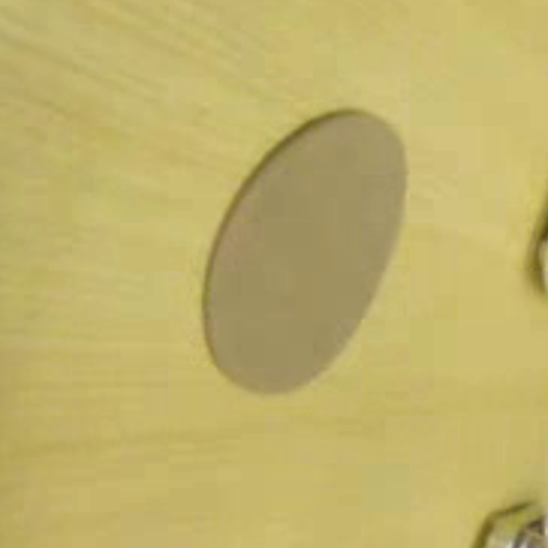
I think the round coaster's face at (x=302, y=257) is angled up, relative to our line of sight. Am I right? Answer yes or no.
No
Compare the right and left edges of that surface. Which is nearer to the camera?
The left edge
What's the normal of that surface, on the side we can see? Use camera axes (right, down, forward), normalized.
(0.72, 0.28, -0.63)
